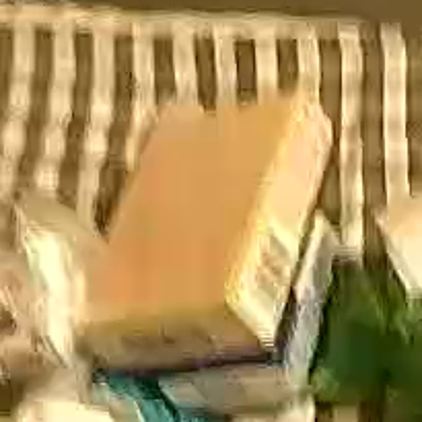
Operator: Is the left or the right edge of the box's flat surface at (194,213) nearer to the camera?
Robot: the right edge
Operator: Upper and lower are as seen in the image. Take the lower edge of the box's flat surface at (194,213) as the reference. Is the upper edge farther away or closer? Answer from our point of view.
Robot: farther away
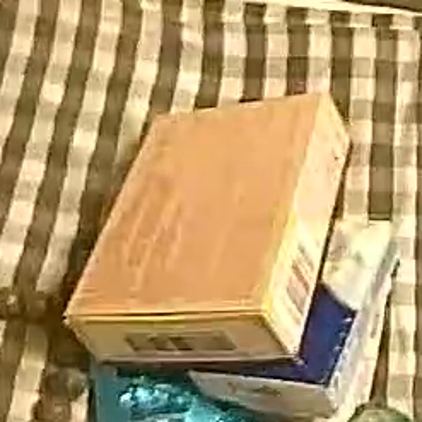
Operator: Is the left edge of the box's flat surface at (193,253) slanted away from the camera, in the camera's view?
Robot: yes
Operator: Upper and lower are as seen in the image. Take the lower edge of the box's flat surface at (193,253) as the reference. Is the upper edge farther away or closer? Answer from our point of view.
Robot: farther away
